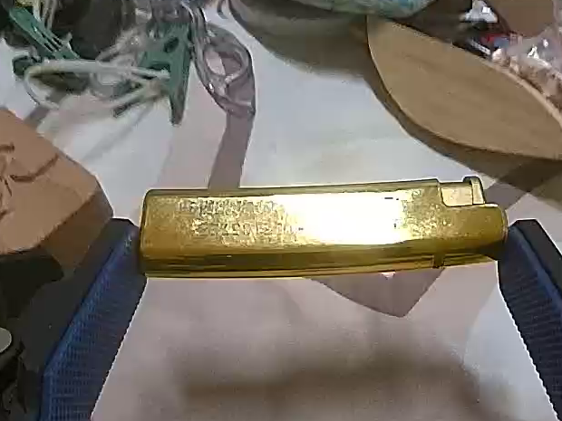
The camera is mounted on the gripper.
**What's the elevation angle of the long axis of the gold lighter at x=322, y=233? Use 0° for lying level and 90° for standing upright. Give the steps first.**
Ends: right x=506, y=219; left x=138, y=235
Axis, left to right (right, down, forward): (1.00, -0.03, -0.05)
Up: (-0.12, -0.56, -0.82)
Result: 3°

